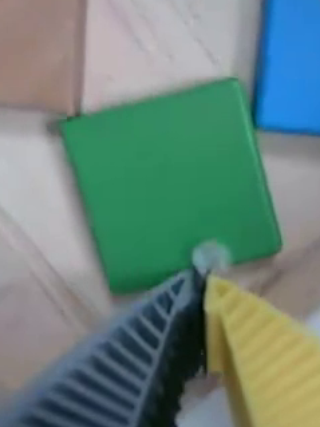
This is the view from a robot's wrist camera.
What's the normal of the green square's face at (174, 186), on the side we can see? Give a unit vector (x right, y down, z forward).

(-0.13, 0.25, -0.96)

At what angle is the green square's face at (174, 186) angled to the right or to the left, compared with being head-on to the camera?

Left by 6°

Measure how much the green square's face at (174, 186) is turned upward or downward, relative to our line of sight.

Down by 12°

